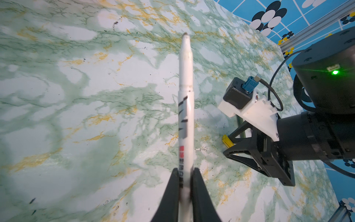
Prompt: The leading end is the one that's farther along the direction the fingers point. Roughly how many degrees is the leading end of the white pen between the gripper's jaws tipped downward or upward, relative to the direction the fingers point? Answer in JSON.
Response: {"direction": "up", "degrees": 69}

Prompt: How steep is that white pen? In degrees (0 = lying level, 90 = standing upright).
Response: 24 degrees

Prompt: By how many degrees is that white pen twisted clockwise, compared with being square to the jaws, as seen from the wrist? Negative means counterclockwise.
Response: 1

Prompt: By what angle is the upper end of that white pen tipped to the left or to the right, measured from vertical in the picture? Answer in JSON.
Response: {"direction": "right", "degrees": 1}

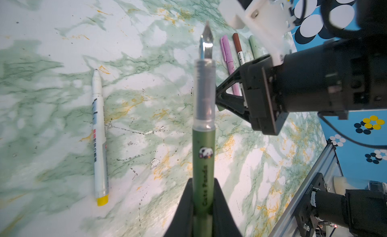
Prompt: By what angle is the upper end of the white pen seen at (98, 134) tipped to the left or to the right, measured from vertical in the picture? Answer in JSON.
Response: {"direction": "left", "degrees": 3}

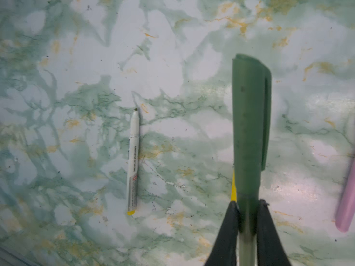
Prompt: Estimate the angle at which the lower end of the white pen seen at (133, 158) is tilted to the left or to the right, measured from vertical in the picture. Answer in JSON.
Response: {"direction": "left", "degrees": 3}

